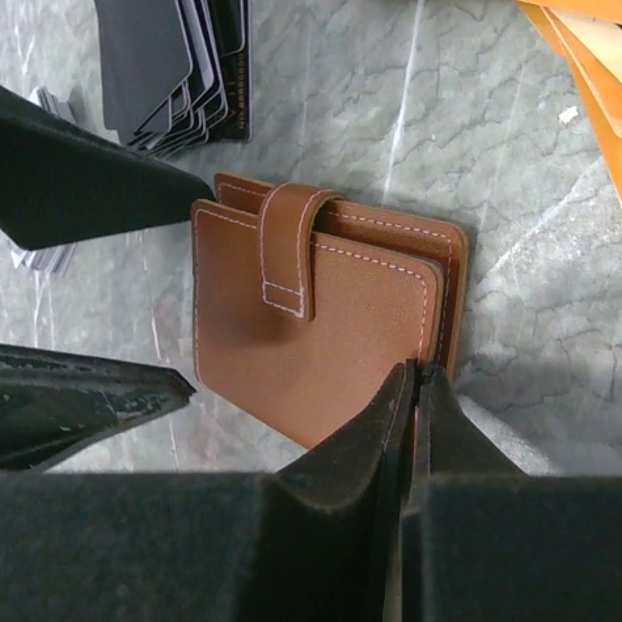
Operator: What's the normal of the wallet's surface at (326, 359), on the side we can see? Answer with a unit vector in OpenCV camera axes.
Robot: [-0.73, 0.21, -0.65]
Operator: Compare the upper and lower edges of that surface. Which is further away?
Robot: lower
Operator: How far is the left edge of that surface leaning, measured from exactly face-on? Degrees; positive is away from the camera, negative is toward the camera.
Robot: 48
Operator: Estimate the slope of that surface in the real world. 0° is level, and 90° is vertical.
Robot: 5°
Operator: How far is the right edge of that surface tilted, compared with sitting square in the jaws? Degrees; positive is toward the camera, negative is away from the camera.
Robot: 34
